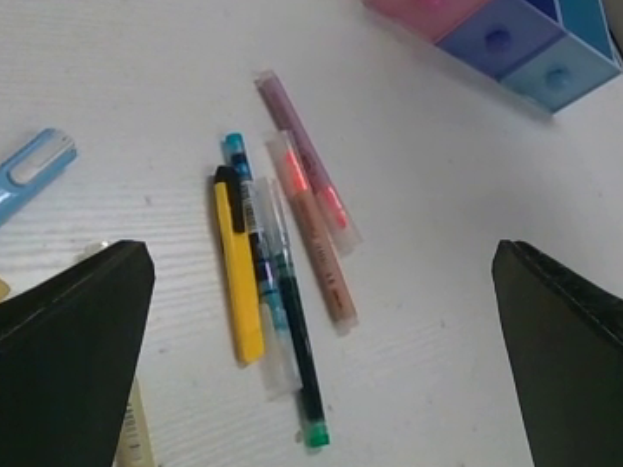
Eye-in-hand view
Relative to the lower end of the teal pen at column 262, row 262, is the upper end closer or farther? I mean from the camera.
Farther.

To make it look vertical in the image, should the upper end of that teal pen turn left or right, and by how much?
Turn it 12 degrees right.

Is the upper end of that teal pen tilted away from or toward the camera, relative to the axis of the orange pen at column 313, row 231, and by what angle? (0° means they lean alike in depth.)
1 degree toward.

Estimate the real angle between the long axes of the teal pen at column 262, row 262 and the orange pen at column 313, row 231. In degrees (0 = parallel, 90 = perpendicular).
8 degrees.

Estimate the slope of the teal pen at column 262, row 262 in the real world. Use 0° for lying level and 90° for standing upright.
3 degrees.

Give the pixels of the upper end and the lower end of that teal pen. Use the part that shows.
column 235, row 132 and column 289, row 396

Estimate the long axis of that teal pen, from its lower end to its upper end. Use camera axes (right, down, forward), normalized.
[-0.22, -0.95, 0.23]

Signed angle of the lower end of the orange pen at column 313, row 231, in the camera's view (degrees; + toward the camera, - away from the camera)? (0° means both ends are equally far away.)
14

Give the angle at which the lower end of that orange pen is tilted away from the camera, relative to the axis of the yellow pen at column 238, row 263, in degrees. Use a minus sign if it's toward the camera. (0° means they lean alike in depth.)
3

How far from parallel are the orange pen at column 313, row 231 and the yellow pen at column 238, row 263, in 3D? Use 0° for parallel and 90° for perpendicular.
10 degrees.

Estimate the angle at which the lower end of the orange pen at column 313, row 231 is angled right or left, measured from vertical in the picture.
21 degrees right.

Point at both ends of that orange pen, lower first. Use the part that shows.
column 351, row 329 and column 276, row 134

